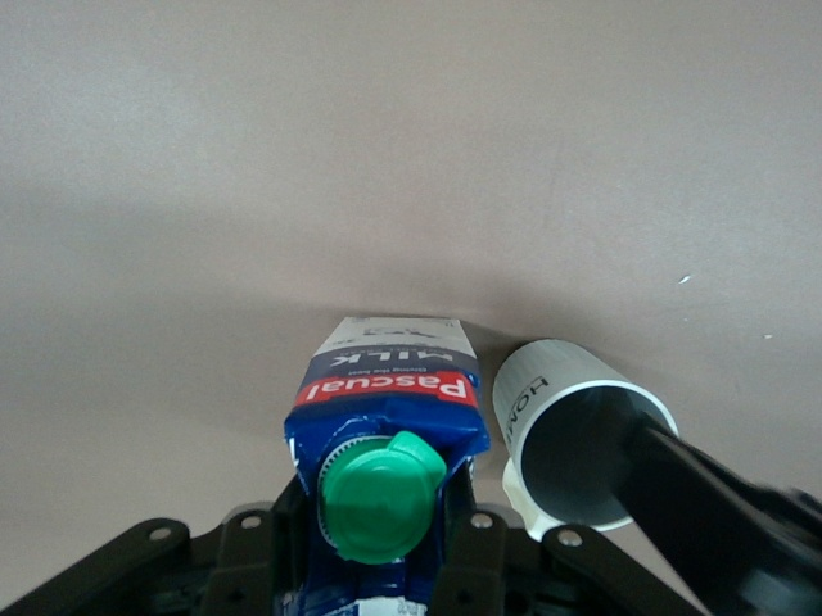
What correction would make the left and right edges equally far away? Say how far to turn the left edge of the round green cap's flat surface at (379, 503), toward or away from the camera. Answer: Turn it 2 degrees away from the camera
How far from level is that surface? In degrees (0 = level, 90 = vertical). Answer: 14 degrees
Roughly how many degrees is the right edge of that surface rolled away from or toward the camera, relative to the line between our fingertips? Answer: 6 degrees away
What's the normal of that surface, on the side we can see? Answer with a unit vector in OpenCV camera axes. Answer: [0.10, -0.04, -0.99]
